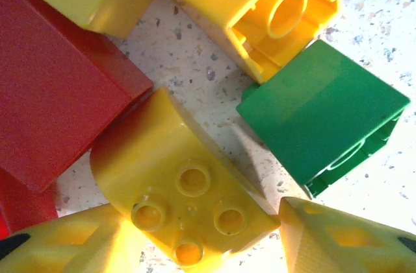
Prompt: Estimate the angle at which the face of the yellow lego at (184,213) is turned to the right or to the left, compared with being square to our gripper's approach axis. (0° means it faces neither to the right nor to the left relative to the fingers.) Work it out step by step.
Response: Normal (right, down, forward): x=0.15, y=0.31, z=-0.94
Fingers: x=0.02, y=-0.52, z=0.85
Result: Right by 10°.

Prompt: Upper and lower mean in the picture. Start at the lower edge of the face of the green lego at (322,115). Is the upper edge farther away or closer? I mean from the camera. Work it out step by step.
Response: Normal (right, down, forward): x=-0.39, y=-0.31, z=-0.87
Result: Farther away.

